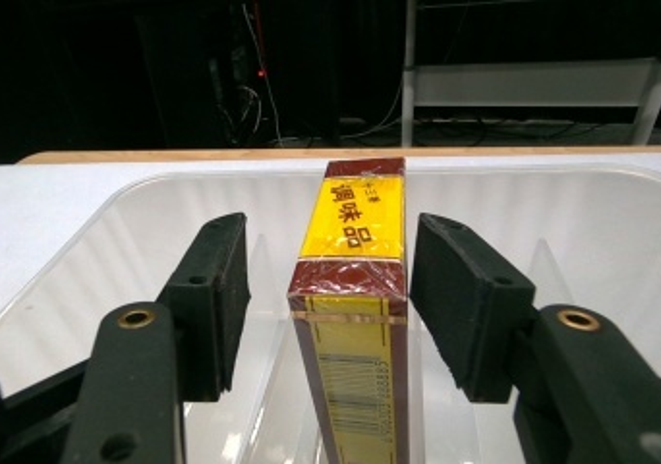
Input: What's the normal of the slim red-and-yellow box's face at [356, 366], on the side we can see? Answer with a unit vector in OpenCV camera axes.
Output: (-0.12, 0.56, -0.82)
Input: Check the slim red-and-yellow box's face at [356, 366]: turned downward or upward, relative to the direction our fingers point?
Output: down
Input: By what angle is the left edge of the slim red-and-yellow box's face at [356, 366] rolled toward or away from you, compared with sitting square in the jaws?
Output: 11° away
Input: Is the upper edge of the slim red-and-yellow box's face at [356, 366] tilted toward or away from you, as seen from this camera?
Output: toward
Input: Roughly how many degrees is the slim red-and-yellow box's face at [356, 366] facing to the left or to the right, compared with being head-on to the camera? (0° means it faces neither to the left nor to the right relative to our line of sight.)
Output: 8° left
